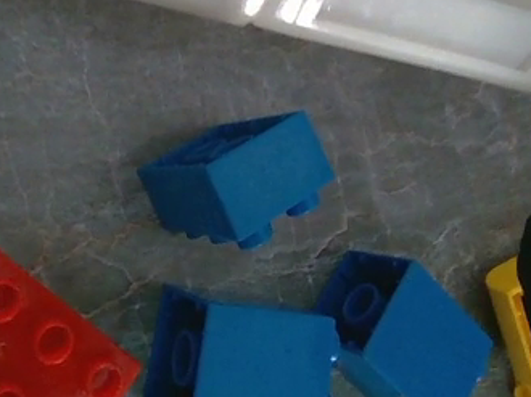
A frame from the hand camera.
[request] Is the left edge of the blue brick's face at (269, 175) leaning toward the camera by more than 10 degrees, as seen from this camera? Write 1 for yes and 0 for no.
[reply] 1
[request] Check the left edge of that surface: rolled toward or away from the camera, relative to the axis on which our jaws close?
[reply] toward
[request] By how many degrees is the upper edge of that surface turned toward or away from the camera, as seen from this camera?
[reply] away by 1 degree
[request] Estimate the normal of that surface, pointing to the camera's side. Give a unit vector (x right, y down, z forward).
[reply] (0.50, 0.01, -0.87)
